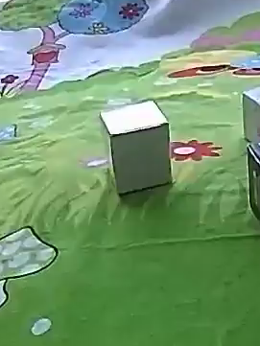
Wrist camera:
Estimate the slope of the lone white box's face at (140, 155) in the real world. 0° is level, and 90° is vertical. 88°
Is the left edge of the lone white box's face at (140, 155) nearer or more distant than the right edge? nearer
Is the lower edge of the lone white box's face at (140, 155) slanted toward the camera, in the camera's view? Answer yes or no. no
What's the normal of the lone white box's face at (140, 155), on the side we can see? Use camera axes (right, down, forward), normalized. x=0.16, y=0.40, z=-0.90
